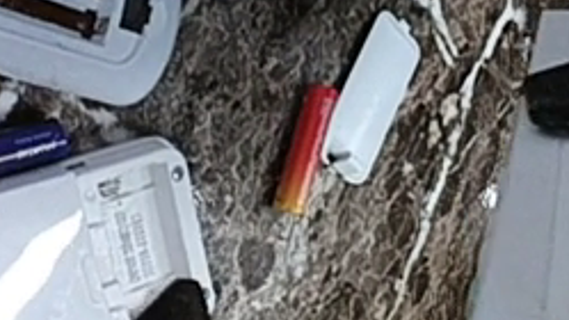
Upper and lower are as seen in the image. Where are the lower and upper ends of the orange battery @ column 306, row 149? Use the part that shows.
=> column 288, row 213 and column 325, row 85
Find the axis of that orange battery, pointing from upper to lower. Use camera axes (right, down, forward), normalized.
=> (-0.28, 0.95, -0.11)
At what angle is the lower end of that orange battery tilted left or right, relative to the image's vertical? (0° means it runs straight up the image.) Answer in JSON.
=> {"direction": "left", "degrees": 16}
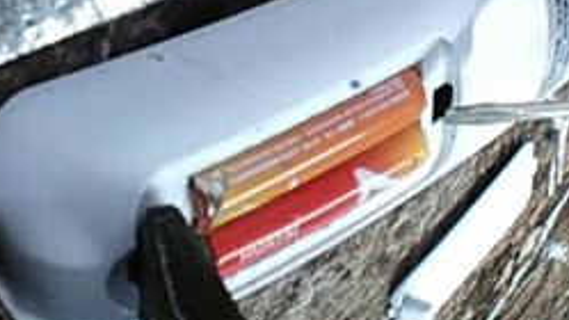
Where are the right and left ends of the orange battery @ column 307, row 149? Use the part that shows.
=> column 424, row 84 and column 187, row 208
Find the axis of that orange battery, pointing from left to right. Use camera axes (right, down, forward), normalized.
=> (0.77, -0.38, 0.51)
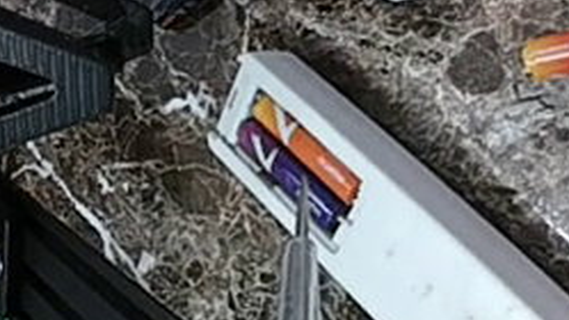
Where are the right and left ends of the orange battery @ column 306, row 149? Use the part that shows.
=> column 357, row 197 and column 256, row 100
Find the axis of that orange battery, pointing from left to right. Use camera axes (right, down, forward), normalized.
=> (0.60, 0.60, -0.52)
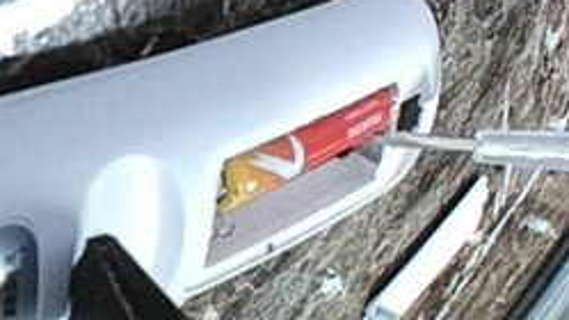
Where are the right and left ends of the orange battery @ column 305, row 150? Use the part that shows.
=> column 397, row 104 and column 211, row 192
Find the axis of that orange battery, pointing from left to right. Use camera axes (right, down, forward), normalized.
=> (0.70, -0.30, 0.65)
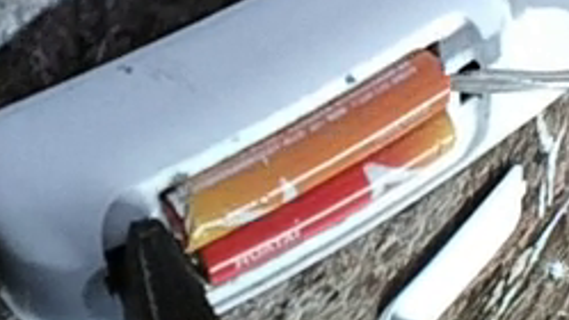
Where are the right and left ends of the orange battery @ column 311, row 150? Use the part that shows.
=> column 444, row 68 and column 174, row 224
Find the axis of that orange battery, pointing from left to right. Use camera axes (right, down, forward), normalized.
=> (0.84, -0.46, 0.28)
